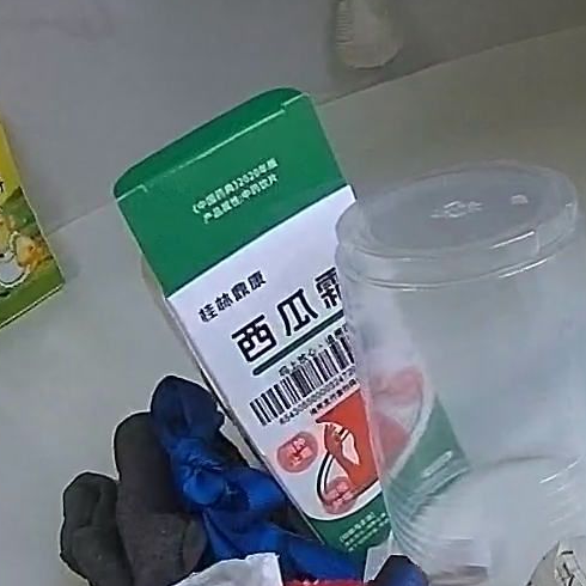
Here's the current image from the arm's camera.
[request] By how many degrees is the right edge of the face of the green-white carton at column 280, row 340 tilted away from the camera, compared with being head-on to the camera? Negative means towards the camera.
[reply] 18
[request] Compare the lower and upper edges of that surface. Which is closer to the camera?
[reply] Upper.
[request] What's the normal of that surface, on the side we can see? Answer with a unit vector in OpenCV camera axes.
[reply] x=0.31, y=0.25, z=-0.92
